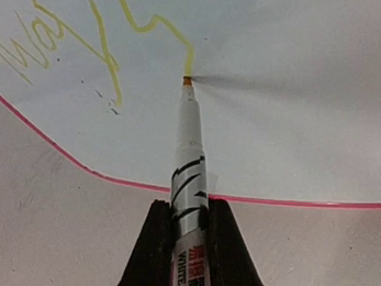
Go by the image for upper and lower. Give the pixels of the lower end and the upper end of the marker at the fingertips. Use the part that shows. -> (189, 285) and (190, 77)
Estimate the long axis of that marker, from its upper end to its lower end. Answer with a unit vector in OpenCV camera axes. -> x=0.00, y=0.69, z=-0.72
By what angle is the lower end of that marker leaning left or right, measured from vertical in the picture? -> 0°
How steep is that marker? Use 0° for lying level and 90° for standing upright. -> 23°
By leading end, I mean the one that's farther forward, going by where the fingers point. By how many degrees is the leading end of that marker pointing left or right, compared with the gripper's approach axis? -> 0°
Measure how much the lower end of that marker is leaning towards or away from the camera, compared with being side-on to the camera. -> 44° towards the camera
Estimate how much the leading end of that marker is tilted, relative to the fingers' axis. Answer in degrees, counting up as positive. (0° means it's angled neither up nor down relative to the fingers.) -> -1
